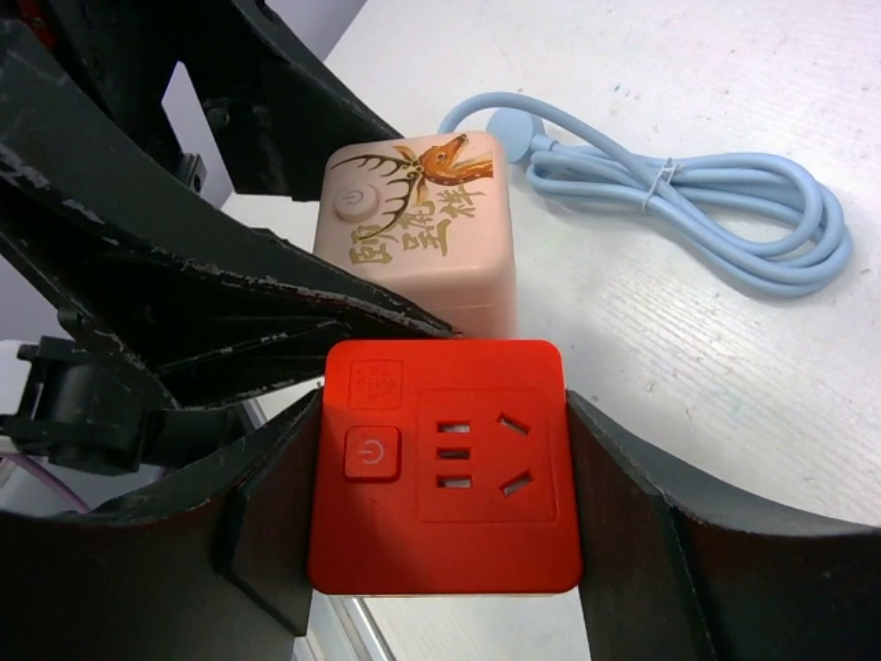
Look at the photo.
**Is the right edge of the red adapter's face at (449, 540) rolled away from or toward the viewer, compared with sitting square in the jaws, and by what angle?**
0 degrees

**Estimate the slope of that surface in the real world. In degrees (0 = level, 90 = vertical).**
34 degrees

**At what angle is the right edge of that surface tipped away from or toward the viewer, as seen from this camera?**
0 degrees

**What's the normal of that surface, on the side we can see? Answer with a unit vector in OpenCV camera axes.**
(-0.01, -0.42, -0.91)

